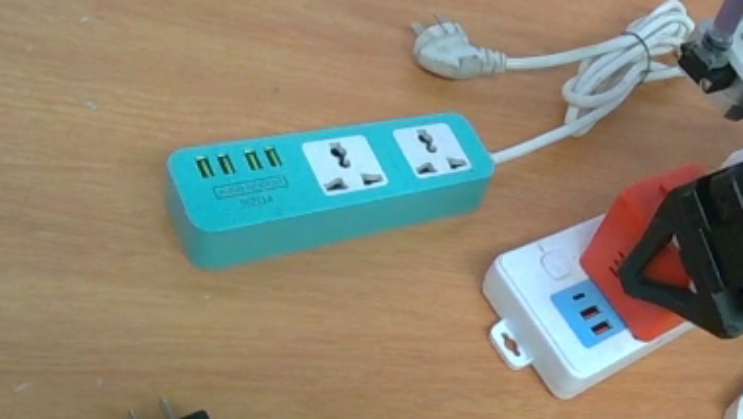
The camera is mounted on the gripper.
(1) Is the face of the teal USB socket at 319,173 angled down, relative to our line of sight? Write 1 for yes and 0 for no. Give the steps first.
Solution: Normal (right, down, forward): [0.19, -0.60, -0.78]
Result: 0
